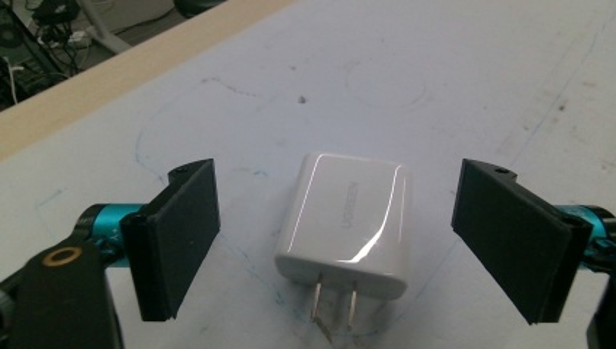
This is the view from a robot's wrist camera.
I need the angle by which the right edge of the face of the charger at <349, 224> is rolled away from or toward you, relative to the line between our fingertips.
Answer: 2 degrees toward me
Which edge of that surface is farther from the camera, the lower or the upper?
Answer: the upper edge
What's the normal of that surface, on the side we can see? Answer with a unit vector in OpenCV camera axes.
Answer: [-0.04, -0.56, -0.82]
